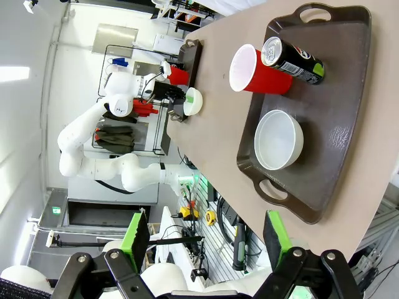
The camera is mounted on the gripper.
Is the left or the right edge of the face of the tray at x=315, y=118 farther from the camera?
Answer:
the left edge
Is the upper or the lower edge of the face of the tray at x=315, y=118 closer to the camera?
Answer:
the lower edge
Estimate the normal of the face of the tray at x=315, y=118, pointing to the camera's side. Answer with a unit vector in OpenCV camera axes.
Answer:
(-0.91, -0.08, -0.41)
